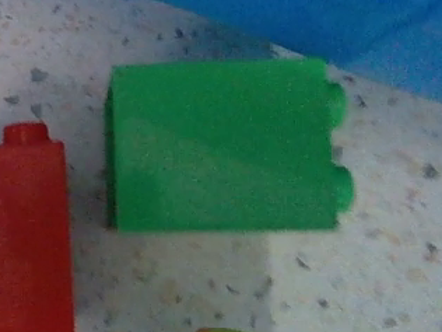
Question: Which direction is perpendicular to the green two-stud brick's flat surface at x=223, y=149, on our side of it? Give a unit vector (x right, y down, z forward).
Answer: x=0.24, y=-0.10, z=-0.97

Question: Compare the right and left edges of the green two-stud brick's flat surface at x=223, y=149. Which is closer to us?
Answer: left

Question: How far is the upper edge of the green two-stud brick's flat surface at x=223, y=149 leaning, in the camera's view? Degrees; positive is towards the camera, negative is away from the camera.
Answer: -7

